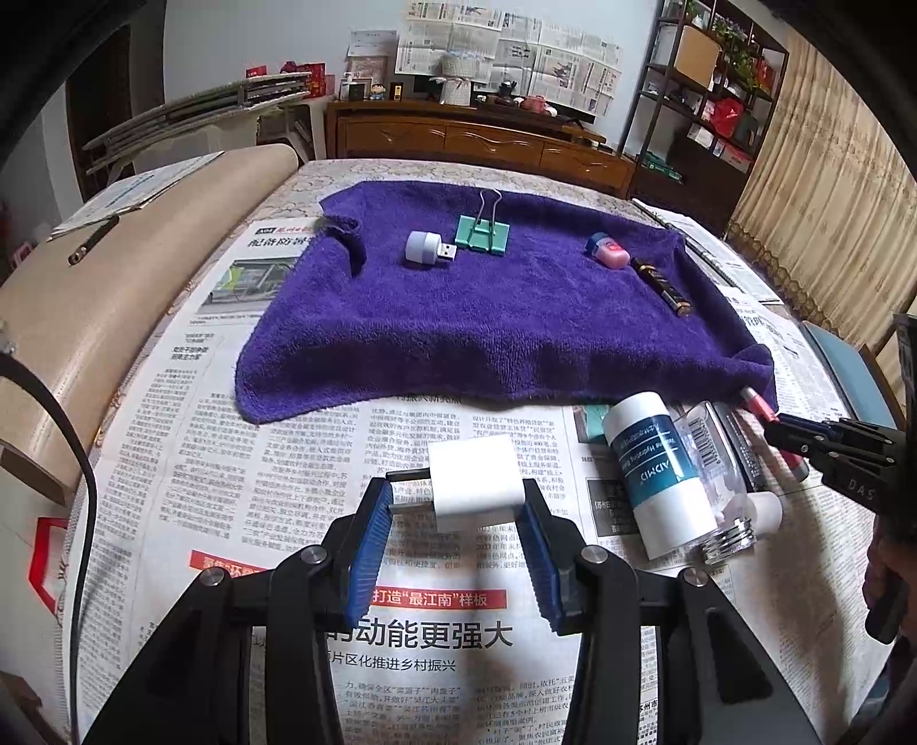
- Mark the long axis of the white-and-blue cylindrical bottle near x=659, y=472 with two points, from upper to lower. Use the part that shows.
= x=629, y=397 and x=682, y=549
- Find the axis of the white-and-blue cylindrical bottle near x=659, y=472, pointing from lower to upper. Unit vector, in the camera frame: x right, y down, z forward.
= [-0.14, -0.79, 0.60]
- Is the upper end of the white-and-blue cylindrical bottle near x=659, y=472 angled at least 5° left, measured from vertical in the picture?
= yes
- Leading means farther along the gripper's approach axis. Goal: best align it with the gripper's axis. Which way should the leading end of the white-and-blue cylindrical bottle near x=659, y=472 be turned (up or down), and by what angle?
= turn it 42° down
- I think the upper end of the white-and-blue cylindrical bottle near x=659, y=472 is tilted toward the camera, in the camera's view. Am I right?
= no
